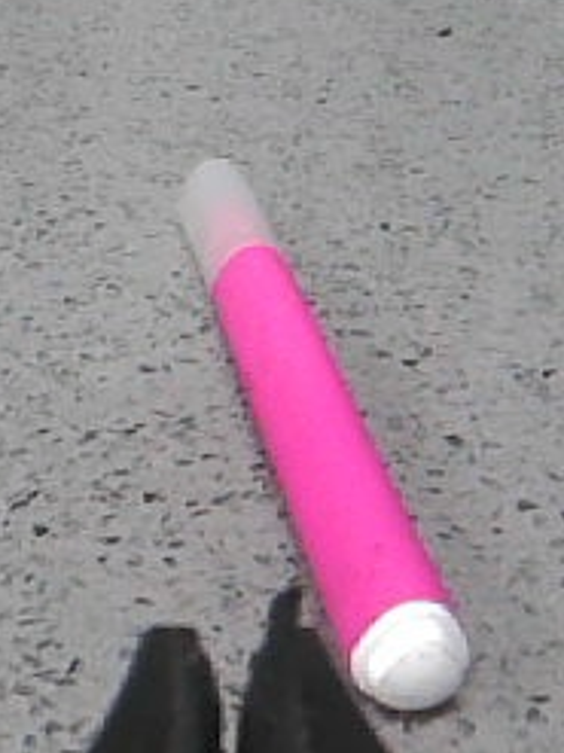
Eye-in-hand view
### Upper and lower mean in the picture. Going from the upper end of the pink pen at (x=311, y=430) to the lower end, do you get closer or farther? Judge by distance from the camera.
closer

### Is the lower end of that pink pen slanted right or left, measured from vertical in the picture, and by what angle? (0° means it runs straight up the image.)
24 deg right

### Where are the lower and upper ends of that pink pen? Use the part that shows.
(x=432, y=706) and (x=196, y=165)

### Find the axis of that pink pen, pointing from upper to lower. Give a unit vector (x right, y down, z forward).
x=0.23, y=0.54, z=-0.81

